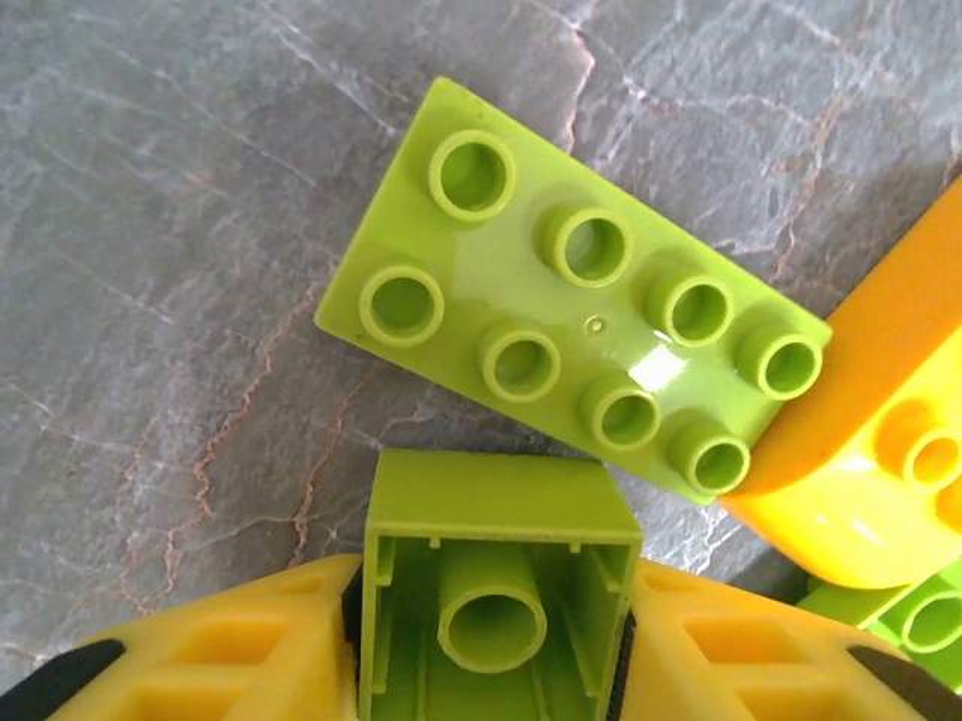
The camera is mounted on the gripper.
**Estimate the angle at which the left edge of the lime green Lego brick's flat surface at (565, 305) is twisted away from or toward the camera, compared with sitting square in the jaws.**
10 deg toward

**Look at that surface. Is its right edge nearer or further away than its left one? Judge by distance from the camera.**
Further away

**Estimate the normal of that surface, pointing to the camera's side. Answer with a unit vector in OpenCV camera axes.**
x=0.16, y=0.33, z=-0.93

